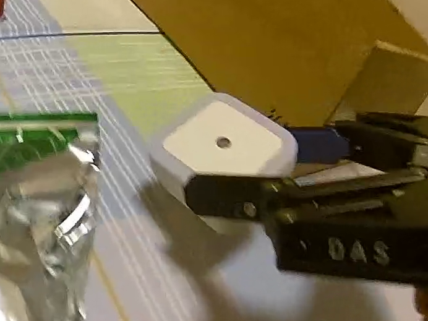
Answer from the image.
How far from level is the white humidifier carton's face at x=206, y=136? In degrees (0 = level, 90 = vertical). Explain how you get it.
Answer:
Normal (right, down, forward): [0.07, -0.68, -0.73]
Up: [0.49, -0.64, -0.59]
Result: 26°
